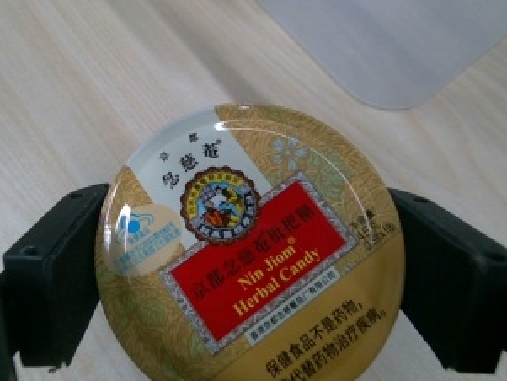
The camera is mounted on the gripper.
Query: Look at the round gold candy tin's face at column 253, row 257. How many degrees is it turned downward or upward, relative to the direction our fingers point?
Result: upward by 32°
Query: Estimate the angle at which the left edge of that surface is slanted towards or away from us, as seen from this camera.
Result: towards us by 7°
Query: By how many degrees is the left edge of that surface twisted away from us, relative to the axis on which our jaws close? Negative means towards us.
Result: 1
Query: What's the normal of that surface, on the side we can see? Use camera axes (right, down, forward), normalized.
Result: (0.12, -0.20, -0.97)
